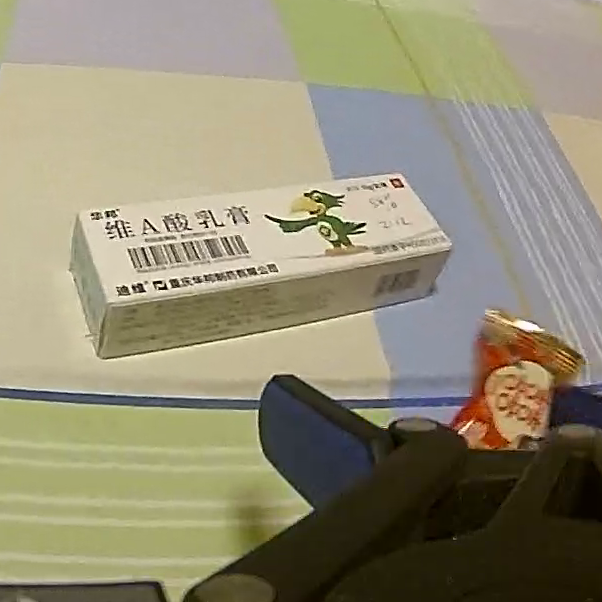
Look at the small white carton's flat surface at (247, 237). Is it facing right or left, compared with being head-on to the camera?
Right.
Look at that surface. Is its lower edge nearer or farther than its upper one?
Nearer.
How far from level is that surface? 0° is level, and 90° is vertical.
1°.
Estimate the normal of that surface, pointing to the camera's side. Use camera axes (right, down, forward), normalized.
x=0.30, y=-0.61, z=-0.73
